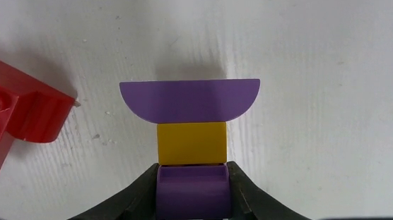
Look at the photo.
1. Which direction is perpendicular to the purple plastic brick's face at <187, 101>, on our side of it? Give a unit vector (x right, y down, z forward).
[0.02, 0.02, -1.00]
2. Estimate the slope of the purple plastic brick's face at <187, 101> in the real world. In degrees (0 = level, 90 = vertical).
13 degrees
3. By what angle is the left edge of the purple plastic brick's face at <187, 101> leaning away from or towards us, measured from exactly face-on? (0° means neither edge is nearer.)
0 degrees
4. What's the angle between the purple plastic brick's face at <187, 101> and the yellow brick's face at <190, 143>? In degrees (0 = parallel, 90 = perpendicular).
1 degree
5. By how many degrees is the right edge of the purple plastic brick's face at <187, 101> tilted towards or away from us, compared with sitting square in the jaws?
away by 3 degrees
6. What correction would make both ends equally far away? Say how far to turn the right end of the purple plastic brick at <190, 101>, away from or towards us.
0 degrees
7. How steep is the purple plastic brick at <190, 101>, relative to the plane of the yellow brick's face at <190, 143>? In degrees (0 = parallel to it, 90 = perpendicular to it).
0 degrees
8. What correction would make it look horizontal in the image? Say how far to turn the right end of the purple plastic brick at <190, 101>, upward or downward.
turn it down by 1 degree
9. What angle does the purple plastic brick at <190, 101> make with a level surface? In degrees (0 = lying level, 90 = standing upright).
4 degrees
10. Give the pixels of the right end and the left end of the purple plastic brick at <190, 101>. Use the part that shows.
<259, 100> and <120, 102>
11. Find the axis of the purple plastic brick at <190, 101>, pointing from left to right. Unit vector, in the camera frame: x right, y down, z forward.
[1.00, -0.02, 0.02]
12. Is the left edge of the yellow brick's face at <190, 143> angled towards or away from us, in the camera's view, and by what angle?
0 degrees
